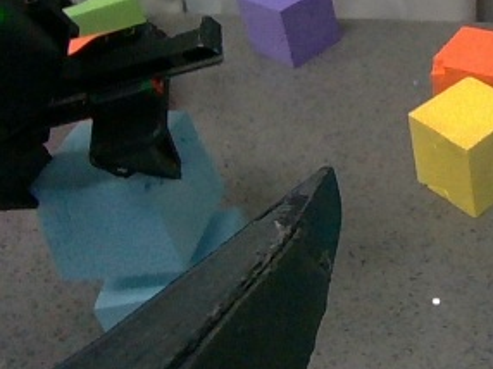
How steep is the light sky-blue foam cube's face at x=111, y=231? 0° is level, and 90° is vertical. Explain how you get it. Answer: Normal (right, down, forward): x=-0.26, y=0.64, z=-0.72
Up: x=-0.25, y=-0.74, z=-0.62
Result: 88 degrees.
